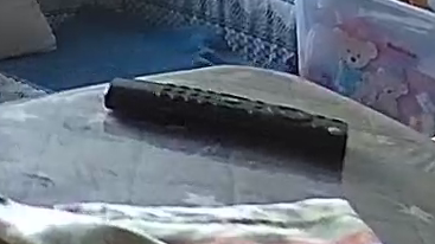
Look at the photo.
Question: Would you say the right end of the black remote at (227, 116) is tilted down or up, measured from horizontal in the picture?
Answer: down

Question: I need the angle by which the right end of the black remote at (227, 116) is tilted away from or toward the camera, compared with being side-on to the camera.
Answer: 7 deg toward the camera

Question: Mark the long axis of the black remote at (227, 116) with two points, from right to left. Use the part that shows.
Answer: (346, 144) and (106, 93)

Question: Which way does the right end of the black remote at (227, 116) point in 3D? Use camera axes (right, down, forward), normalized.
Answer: x=0.98, y=0.16, z=-0.12

